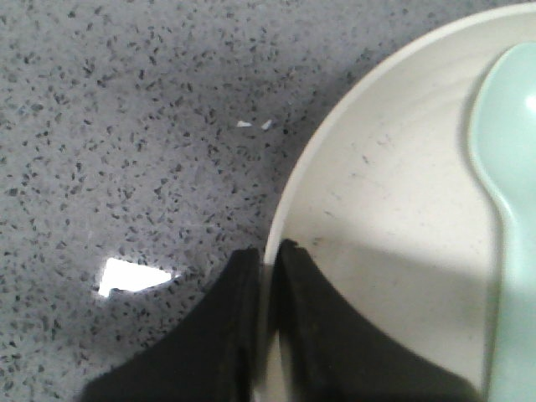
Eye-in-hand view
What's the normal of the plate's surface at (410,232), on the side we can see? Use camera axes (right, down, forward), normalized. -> x=0.06, y=0.05, z=-1.00
